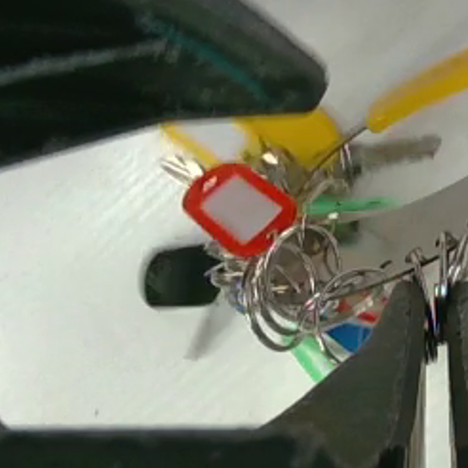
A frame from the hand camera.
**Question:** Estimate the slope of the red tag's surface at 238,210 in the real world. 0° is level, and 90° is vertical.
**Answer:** 42°

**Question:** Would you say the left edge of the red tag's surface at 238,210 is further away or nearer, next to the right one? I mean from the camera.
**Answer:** further away

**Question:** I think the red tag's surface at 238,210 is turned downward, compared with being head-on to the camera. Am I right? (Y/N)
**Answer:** N

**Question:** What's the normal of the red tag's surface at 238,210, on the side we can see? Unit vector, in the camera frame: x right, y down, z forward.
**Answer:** [-0.42, -0.55, -0.72]

